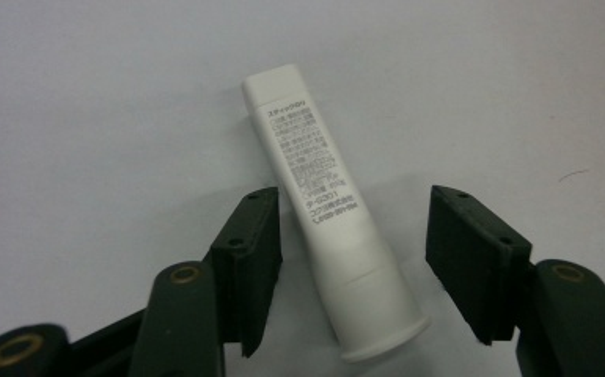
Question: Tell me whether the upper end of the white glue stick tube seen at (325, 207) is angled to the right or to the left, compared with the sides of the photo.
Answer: To the left.

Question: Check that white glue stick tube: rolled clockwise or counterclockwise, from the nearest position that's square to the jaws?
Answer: Counterclockwise.

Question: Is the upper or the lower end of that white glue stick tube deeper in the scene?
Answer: The upper end.

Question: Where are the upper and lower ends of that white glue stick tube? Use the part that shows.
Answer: (265, 70) and (386, 350)

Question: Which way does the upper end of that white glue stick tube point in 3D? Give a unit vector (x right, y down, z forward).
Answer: x=-0.37, y=-0.88, z=0.31

